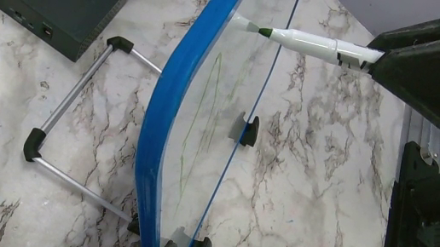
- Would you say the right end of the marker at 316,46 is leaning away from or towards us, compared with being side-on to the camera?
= Away from us.
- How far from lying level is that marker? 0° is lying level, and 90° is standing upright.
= 18°.
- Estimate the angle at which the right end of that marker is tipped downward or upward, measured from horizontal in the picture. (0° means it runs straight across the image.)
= 16° downward.
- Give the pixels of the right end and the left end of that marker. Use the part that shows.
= 378,64 and 258,30
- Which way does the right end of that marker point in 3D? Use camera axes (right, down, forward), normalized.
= x=0.96, y=0.25, z=0.14
